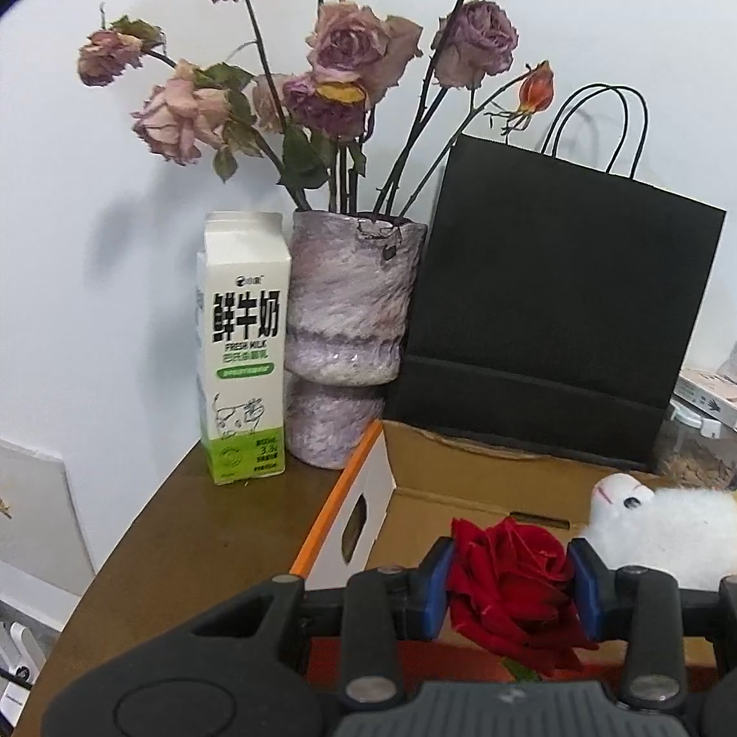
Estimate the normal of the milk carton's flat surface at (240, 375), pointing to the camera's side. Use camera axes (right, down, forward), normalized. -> [0.45, 0.34, -0.83]
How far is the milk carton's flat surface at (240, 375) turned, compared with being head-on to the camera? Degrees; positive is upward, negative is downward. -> -20
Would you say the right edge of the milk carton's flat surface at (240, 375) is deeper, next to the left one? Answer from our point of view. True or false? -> true
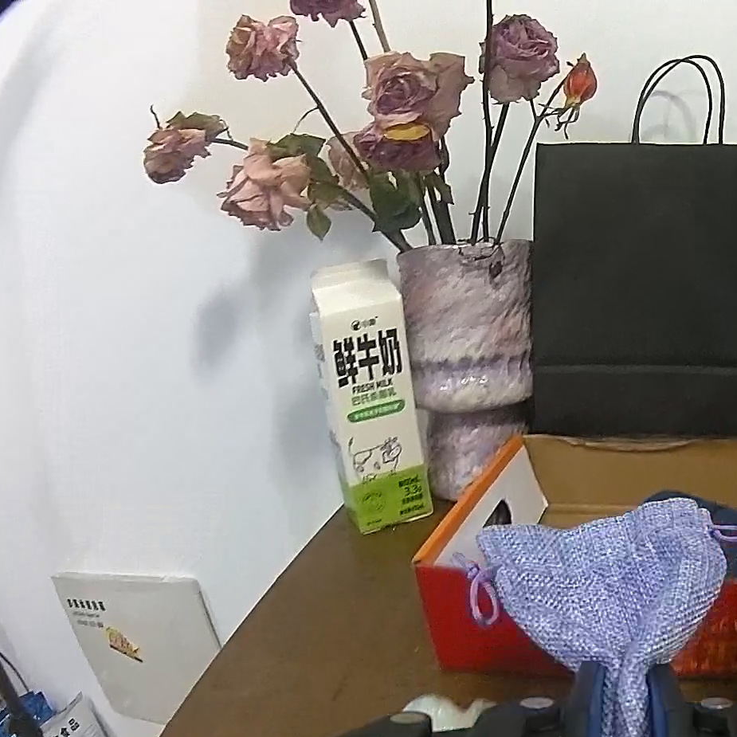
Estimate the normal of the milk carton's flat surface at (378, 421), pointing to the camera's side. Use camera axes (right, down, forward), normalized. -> [0.21, 0.10, -0.97]
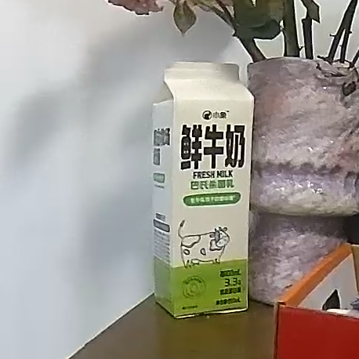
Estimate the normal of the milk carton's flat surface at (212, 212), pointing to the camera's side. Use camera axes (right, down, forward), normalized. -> [0.28, 0.05, -0.96]
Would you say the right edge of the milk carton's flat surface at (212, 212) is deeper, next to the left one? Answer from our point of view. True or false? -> true
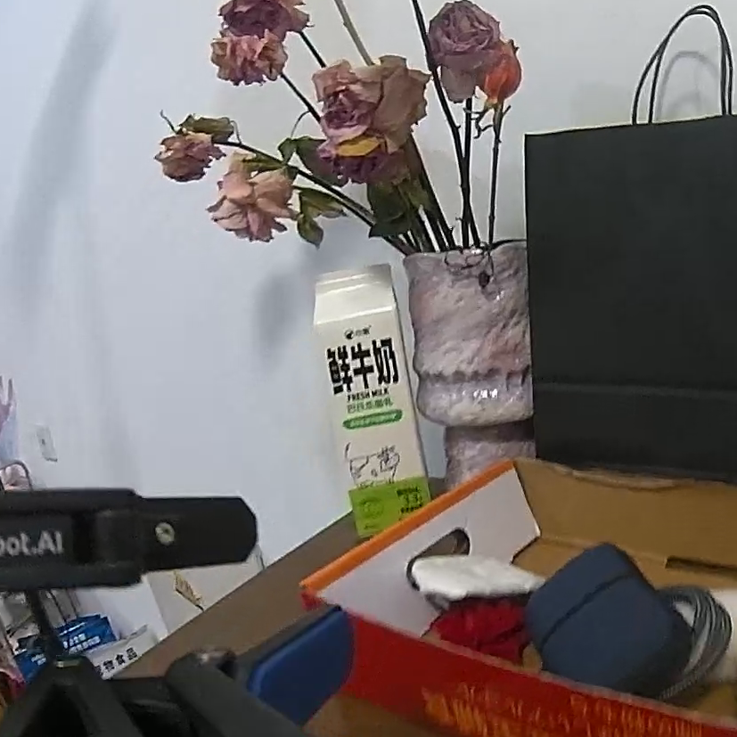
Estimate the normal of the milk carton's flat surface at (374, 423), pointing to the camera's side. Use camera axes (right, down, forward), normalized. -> [-0.07, 0.17, -0.98]
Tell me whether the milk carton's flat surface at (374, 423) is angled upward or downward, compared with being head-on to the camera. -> down
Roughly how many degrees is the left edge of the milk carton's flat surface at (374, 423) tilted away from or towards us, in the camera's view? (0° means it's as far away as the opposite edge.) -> away by 3 degrees
